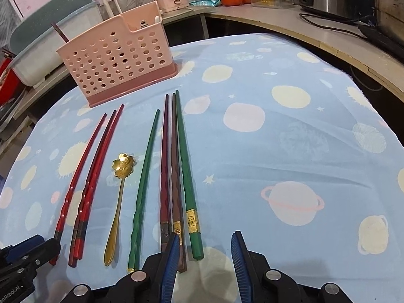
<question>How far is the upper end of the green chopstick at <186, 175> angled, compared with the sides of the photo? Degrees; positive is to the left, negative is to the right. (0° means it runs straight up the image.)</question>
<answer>7</answer>
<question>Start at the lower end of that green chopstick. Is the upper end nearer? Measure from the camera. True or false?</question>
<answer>false</answer>
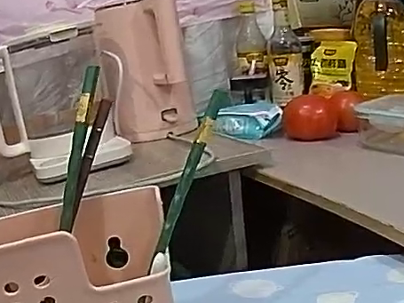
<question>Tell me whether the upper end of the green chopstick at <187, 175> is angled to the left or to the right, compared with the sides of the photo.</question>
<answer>to the right</answer>
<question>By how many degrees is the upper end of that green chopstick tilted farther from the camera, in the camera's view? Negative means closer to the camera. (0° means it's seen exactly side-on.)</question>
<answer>4</answer>
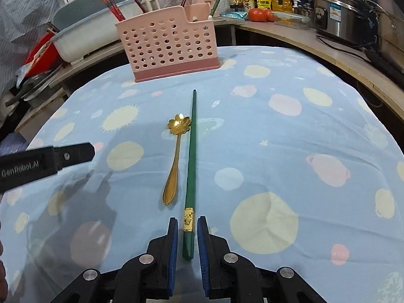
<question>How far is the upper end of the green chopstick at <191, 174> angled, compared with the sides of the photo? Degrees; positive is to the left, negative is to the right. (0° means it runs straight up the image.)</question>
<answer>-2</answer>
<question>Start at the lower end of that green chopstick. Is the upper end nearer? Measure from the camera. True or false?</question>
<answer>false</answer>
